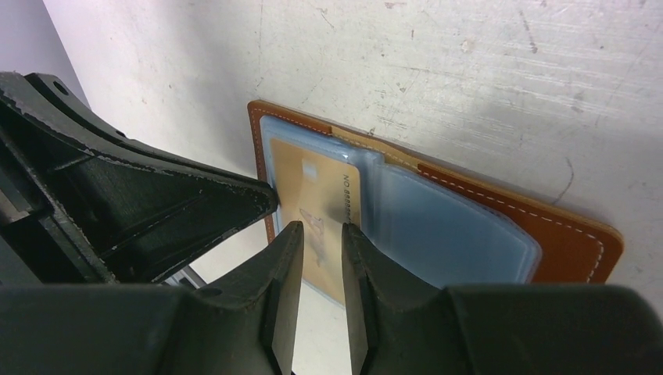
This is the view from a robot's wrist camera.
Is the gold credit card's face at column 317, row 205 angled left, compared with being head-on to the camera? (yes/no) Yes
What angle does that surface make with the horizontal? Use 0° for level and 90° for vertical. 3°
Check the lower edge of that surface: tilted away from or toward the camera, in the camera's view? Away from the camera
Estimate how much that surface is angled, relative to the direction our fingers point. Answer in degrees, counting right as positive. -44
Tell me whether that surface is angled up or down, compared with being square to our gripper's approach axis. Up
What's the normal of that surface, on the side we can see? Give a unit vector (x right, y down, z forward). x=-0.67, y=0.40, z=-0.63
